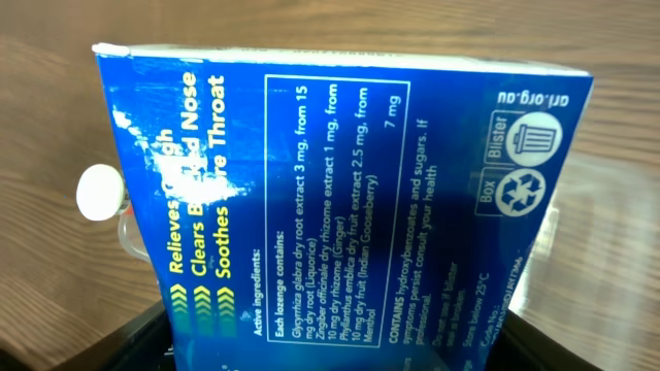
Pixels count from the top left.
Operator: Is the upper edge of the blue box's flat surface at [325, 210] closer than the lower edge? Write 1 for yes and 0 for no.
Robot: 1
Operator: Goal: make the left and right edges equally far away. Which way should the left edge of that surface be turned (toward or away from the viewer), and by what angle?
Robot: turn it 2 deg toward the viewer
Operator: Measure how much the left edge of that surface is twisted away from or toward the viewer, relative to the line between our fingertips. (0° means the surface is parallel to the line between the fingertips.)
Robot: 2 deg away
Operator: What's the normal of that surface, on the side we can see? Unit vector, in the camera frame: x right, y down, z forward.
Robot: [-0.03, 0.33, -0.94]
